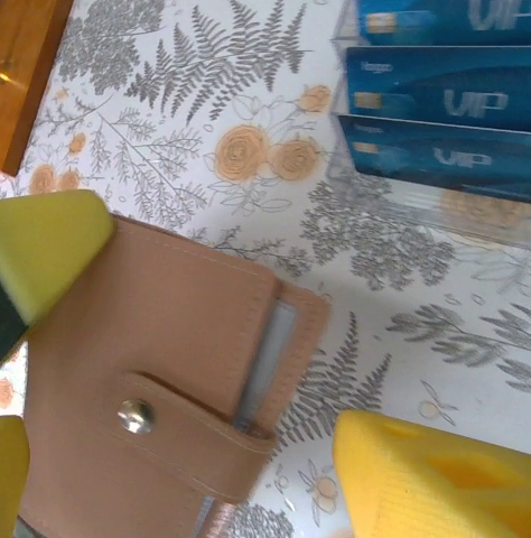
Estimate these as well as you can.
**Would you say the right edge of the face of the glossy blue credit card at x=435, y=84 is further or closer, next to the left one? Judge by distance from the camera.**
closer

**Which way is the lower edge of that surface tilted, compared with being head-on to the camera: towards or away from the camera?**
away

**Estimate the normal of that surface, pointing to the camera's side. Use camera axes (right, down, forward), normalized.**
x=-0.51, y=0.72, z=-0.47

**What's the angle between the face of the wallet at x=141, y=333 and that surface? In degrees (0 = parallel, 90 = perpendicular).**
58°

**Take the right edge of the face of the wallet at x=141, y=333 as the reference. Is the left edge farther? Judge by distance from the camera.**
yep

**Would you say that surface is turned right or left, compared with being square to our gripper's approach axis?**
left

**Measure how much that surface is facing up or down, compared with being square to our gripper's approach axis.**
up by 26°

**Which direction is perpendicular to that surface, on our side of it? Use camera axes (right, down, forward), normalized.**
x=-0.17, y=-0.01, z=-0.99

